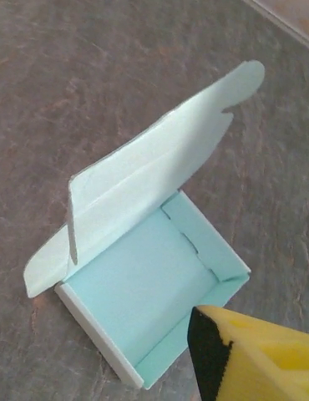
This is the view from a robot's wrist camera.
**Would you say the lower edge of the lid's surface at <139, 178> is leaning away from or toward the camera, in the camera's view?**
Away

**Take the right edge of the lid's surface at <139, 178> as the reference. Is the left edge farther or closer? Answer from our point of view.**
Closer

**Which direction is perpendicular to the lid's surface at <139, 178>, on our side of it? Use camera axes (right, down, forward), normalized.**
(0.71, 0.67, -0.21)

